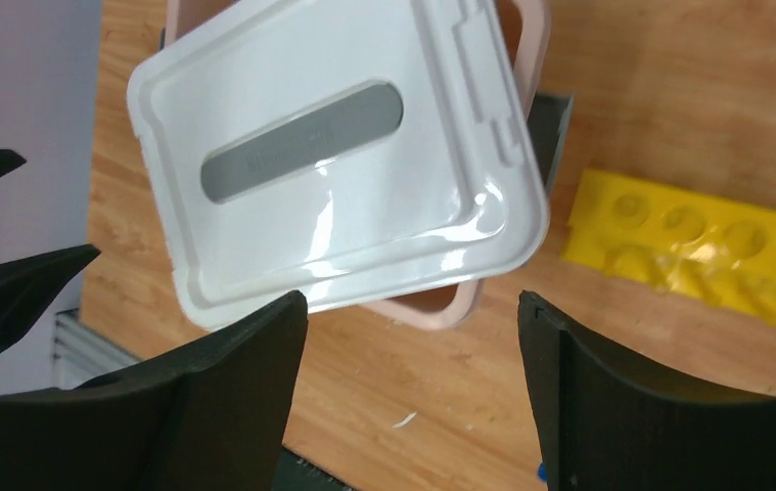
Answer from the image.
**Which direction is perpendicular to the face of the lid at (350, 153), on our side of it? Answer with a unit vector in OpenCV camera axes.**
(-0.47, 0.11, -0.88)

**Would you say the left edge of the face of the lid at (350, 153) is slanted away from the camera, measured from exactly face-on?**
yes

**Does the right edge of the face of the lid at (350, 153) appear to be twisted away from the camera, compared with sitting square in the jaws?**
no

